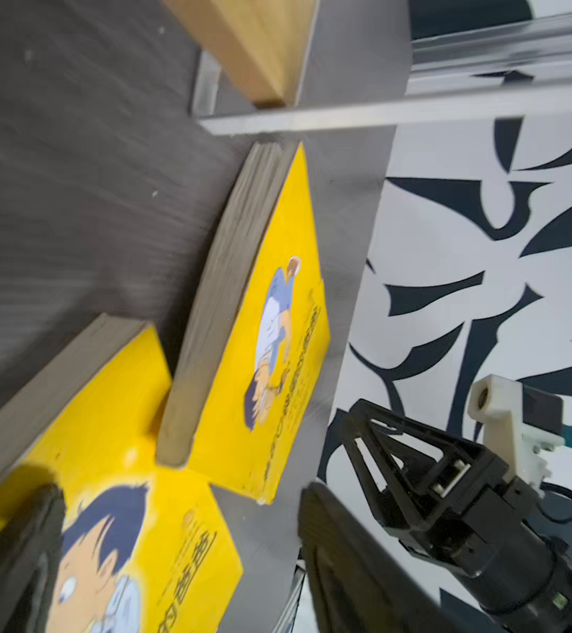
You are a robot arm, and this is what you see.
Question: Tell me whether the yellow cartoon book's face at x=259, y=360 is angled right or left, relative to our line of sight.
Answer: right

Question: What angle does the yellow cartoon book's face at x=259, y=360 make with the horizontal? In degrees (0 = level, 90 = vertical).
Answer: 5 degrees

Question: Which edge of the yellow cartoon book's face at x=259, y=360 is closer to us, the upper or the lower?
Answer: upper

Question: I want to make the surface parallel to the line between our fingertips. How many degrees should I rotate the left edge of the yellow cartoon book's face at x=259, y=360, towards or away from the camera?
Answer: turn it 56 degrees away from the camera

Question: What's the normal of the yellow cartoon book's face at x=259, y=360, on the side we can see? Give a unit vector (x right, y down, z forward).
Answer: [0.95, 0.22, -0.23]

